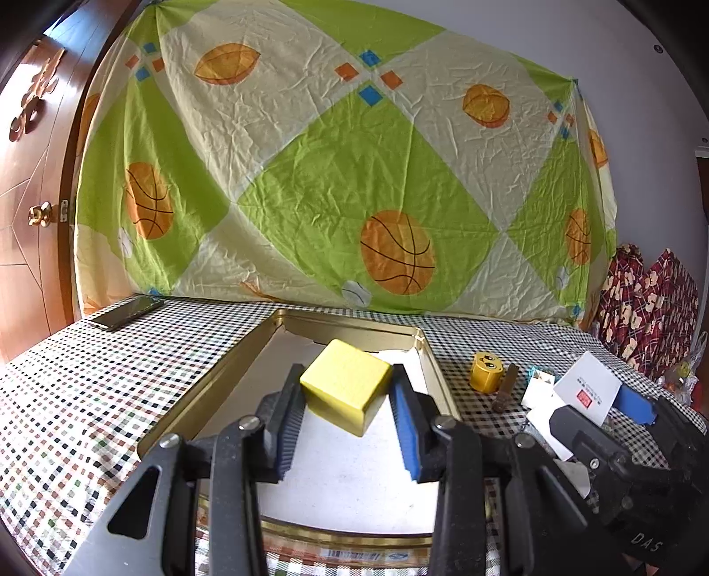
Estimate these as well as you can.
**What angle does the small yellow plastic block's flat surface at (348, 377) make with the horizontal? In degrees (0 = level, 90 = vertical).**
29°

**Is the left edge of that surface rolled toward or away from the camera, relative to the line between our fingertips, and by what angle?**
away from the camera by 2°

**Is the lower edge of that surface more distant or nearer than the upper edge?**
nearer

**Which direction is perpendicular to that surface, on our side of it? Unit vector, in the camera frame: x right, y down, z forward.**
(0.00, -0.76, -0.65)

